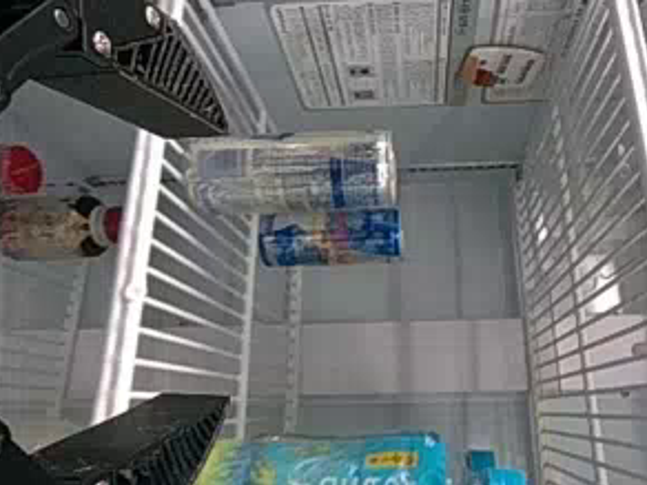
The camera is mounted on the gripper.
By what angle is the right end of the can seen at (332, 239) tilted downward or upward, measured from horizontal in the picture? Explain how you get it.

Ends: right (401, 235); left (259, 243)
Result: 3 degrees upward

